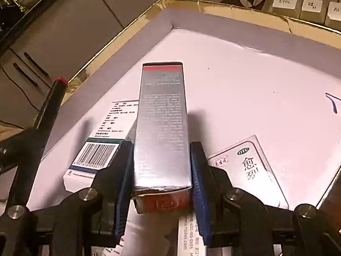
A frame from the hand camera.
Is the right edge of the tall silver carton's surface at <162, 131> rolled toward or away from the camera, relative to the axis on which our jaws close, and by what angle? 8 deg toward the camera
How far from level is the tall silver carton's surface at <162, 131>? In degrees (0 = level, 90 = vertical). 18 deg
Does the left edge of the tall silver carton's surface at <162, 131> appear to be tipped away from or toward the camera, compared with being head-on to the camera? away from the camera
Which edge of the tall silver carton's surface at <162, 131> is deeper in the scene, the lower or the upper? the upper edge
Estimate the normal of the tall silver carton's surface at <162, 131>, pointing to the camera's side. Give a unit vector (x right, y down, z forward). [-0.10, -0.53, -0.84]
